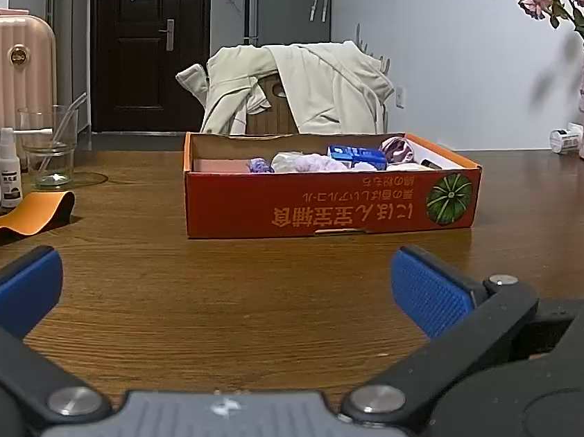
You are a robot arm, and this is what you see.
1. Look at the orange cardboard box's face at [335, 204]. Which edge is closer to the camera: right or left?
The left edge.
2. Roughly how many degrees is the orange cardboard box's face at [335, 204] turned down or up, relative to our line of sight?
21 degrees down.
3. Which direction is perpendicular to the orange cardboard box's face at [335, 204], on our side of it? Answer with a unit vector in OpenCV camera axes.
[0.18, 0.38, -0.91]
